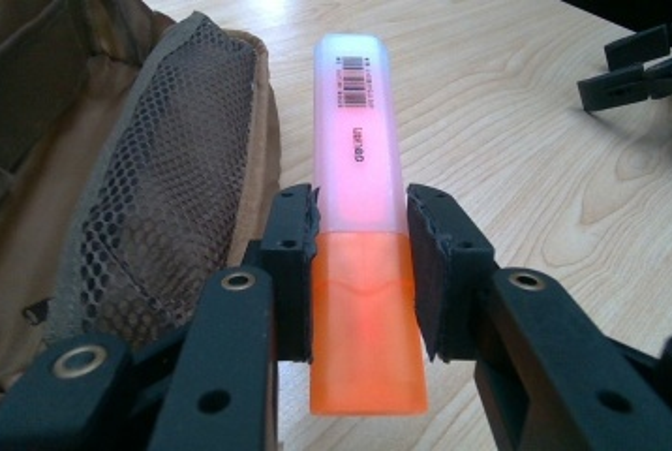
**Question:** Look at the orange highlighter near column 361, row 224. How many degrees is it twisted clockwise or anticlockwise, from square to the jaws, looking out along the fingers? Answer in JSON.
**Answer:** {"direction": "anticlockwise", "degrees": 1}

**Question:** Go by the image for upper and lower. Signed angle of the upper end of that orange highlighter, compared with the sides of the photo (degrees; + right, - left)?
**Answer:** -2

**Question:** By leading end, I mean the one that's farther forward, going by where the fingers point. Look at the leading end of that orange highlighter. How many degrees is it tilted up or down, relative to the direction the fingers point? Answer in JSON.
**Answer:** {"direction": "up", "degrees": 50}

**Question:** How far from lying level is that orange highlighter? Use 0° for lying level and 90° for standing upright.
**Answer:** 16 degrees

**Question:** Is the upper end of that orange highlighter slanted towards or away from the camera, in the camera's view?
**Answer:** away

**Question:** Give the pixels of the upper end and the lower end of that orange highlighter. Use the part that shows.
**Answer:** column 353, row 32 and column 369, row 415

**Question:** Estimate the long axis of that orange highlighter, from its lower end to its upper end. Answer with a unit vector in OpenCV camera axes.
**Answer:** (-0.01, -0.92, 0.39)

